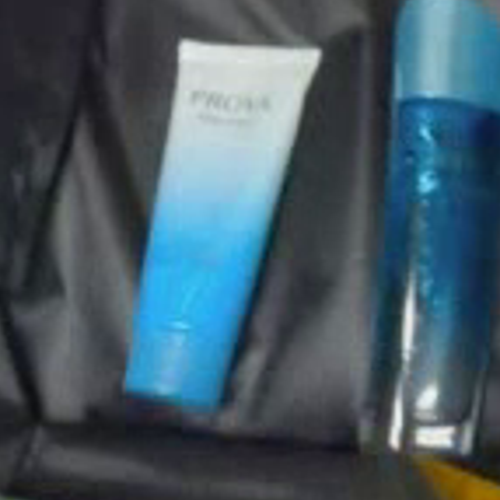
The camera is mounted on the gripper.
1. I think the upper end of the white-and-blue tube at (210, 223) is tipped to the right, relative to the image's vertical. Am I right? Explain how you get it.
Ends: upper (254, 37); lower (163, 409)
Result: Yes
